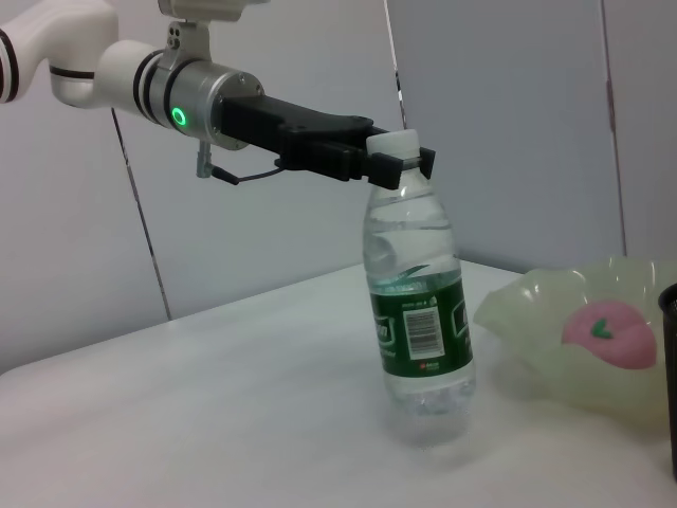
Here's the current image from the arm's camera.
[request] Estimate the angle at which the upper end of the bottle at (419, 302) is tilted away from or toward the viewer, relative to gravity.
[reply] Away by 7 degrees
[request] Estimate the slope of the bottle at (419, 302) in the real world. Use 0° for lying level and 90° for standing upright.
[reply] 83 degrees
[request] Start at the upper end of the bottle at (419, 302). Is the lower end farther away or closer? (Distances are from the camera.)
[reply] Farther away
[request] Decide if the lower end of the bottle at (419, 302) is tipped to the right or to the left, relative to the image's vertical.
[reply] Right
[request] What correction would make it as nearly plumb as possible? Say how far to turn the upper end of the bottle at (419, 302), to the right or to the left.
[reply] 0 degrees
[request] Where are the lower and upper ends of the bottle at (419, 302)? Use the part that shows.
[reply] (442, 441) and (397, 170)
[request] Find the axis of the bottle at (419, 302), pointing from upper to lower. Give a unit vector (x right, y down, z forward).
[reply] x=0.17, y=0.98, z=0.11
